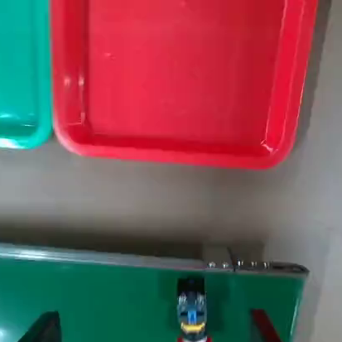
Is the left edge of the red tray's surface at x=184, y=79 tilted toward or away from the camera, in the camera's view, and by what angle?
away from the camera by 2°
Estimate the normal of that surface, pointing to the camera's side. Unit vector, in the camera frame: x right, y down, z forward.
(-0.07, 0.18, -0.98)
